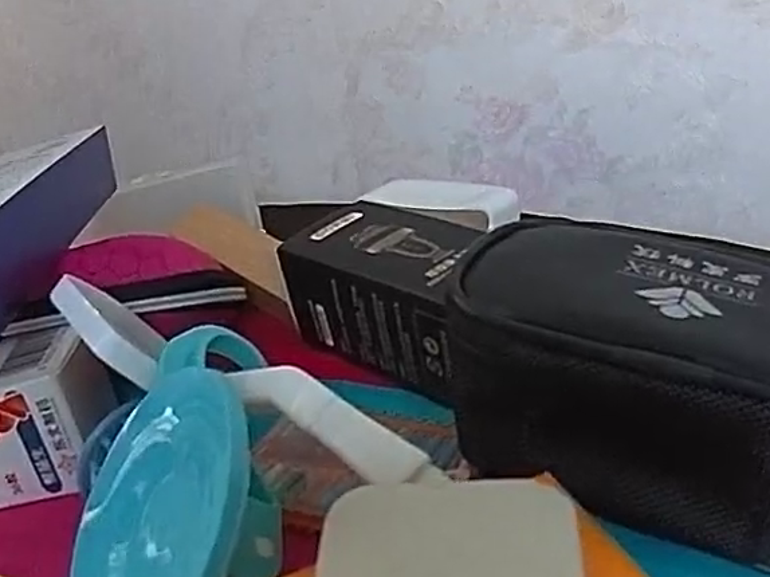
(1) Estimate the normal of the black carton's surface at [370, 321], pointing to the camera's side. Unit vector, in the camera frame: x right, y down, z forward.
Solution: x=-0.72, y=0.42, z=-0.55
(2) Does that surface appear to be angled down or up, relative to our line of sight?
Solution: Down.
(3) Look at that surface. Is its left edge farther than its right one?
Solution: Yes.
